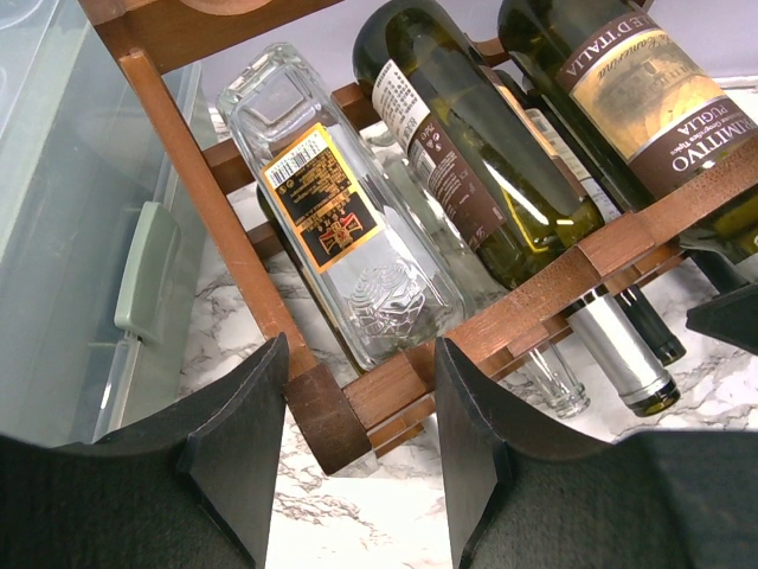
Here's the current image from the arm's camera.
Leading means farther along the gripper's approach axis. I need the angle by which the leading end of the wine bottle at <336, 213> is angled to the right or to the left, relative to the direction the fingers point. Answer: 32 degrees left
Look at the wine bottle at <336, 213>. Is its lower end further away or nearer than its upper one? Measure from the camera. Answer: nearer
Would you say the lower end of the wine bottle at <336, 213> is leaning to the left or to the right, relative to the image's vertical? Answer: right
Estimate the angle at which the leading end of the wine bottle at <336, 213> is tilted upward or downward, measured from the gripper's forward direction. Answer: 26 degrees up
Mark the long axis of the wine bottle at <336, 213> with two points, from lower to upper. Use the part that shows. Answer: <416, 348> and <247, 60>
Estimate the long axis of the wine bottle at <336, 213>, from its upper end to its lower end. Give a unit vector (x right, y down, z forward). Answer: x=0.49, y=0.84, z=-0.23
